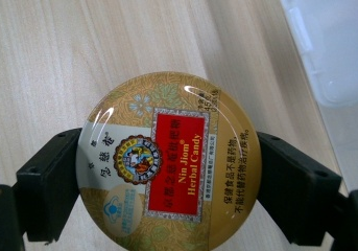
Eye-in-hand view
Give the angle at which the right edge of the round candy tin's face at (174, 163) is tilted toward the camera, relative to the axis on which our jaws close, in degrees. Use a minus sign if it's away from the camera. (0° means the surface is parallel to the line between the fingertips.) 4
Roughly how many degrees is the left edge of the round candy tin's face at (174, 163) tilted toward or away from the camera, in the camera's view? Toward by 5 degrees.
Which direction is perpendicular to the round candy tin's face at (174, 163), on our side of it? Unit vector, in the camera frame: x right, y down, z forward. [0.10, -0.02, -0.99]
